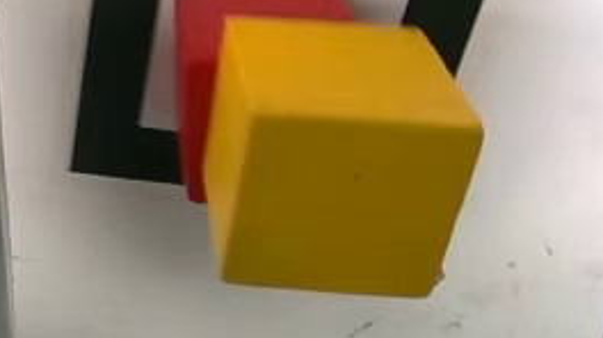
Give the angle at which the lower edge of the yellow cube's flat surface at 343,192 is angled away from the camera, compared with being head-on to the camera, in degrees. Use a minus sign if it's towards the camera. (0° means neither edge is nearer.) 35
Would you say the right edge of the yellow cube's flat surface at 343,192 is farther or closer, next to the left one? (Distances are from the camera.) Farther.
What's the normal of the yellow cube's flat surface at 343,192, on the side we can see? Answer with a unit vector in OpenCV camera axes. [0.13, 0.55, -0.83]
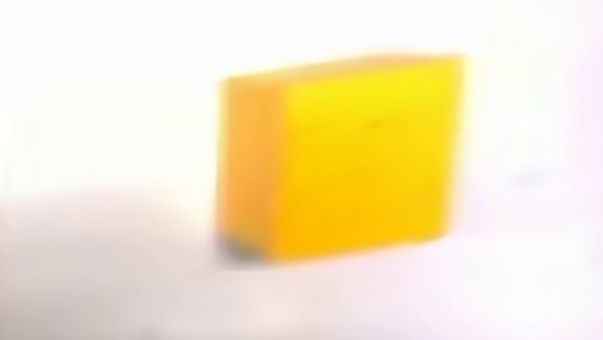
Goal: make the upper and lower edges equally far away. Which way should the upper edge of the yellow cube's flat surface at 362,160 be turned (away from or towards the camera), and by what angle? Turn it away from the camera by 10 deg.
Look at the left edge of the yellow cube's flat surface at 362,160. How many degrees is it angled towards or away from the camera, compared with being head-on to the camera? Towards the camera by 27 deg.
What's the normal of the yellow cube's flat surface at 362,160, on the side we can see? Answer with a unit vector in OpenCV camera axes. [0.40, 0.16, -0.90]
